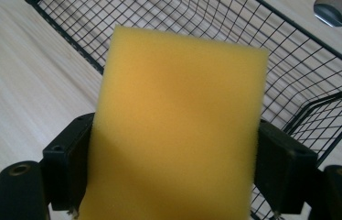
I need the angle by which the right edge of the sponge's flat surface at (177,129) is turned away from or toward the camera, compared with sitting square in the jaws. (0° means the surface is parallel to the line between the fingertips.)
Toward the camera by 2°
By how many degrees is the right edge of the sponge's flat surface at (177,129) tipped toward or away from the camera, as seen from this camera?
Away from the camera by 7°
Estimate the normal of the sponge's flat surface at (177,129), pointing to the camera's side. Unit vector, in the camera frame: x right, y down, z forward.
x=0.08, y=-0.06, z=-0.99
